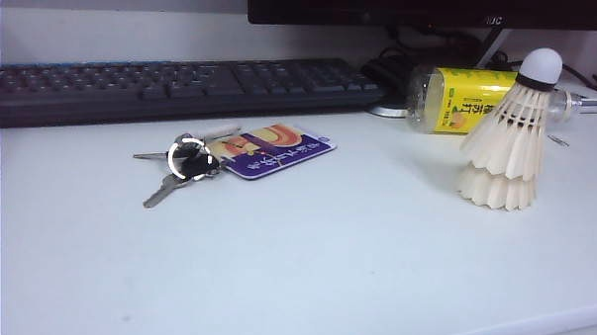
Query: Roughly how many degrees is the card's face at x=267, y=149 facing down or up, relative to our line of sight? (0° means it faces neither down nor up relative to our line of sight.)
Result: Up by 65 deg.
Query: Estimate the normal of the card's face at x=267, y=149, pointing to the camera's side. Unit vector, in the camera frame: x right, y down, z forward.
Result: x=0.08, y=-0.89, z=-0.45
